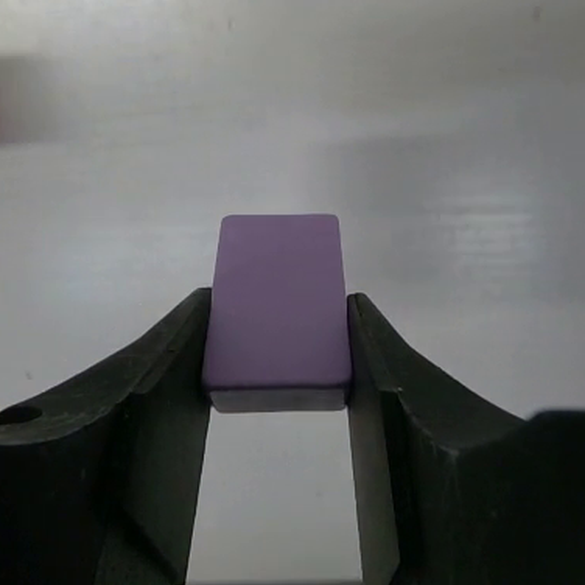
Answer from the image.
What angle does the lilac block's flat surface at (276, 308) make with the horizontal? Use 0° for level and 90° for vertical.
72 degrees
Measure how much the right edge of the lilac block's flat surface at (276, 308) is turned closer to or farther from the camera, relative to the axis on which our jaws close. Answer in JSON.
{"direction": "closer", "degrees": 2}
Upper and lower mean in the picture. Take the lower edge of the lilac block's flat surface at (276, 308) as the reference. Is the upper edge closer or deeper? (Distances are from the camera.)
deeper
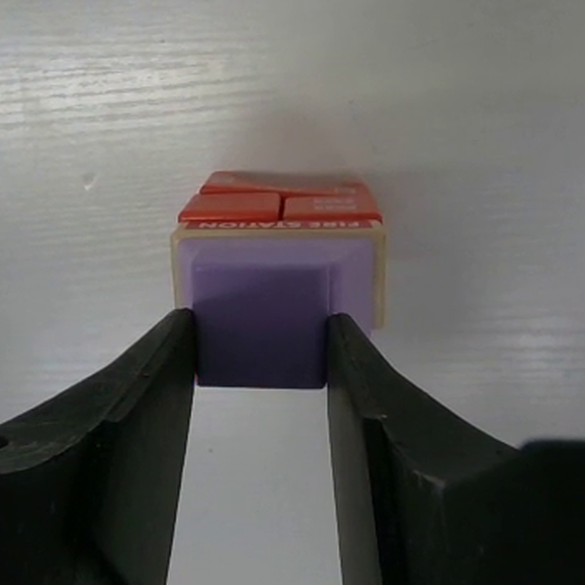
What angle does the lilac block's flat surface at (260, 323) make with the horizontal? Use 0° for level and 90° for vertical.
4 degrees
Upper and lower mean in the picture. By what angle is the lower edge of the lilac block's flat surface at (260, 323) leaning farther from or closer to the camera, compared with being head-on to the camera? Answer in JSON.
{"direction": "farther", "degrees": 22}
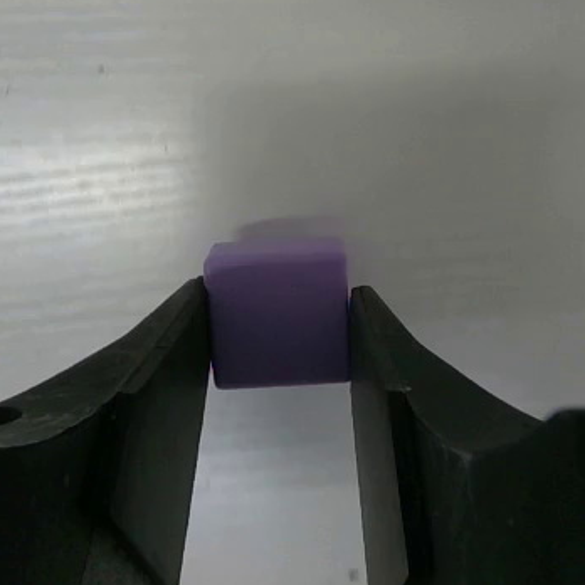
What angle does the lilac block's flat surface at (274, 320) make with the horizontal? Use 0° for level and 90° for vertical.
1 degree
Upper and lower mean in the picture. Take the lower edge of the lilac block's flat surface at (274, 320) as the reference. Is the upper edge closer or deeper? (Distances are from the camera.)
closer
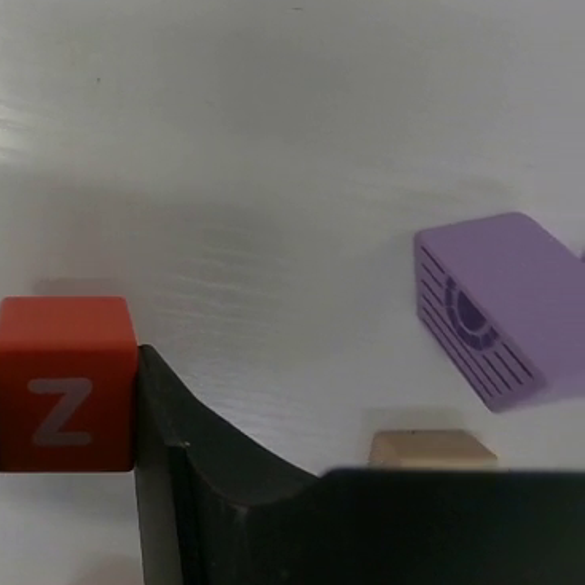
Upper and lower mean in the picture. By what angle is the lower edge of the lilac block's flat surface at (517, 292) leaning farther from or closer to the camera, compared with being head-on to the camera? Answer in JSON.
{"direction": "closer", "degrees": 48}
